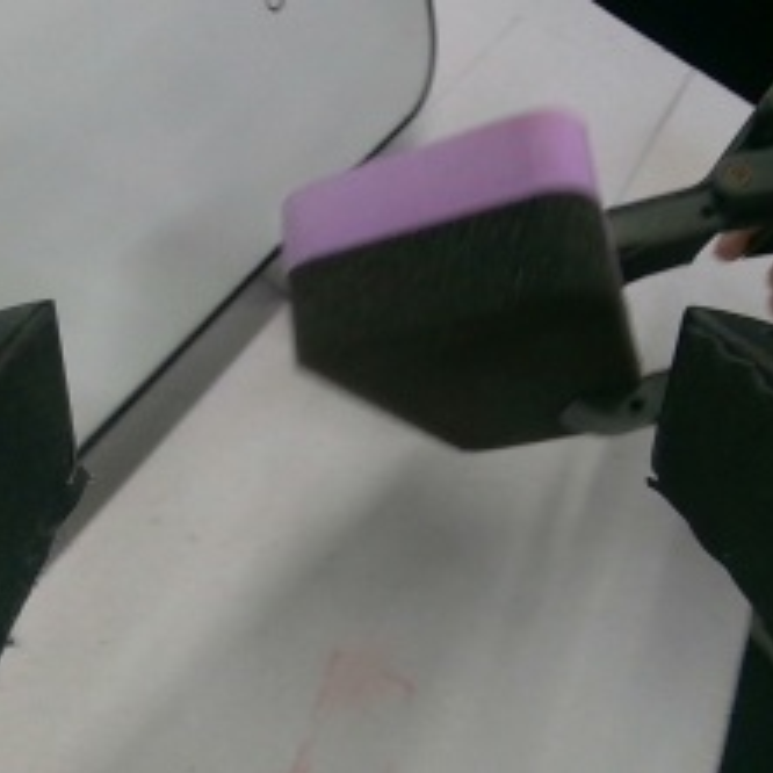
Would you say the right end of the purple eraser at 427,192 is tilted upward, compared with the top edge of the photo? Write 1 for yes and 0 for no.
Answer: 1
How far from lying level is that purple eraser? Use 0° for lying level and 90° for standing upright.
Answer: 41 degrees
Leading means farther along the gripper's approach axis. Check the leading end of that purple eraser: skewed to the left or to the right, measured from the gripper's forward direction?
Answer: to the left
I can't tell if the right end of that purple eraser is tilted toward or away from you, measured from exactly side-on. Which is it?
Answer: toward me
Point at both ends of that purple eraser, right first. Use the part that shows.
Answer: 588,143 and 278,238
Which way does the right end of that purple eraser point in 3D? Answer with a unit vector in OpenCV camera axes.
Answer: [0.94, -0.21, -0.26]
